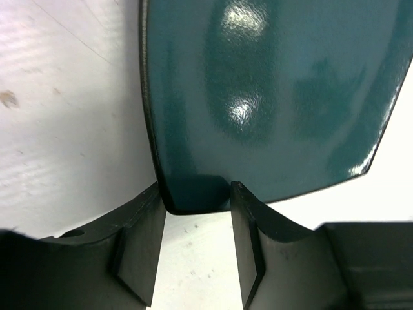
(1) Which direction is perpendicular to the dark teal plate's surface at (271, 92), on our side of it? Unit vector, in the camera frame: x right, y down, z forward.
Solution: x=0.38, y=0.35, z=-0.86
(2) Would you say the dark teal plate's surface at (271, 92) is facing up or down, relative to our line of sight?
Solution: down
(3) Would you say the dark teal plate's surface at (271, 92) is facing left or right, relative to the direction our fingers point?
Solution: right
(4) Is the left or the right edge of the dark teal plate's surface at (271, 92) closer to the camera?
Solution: left
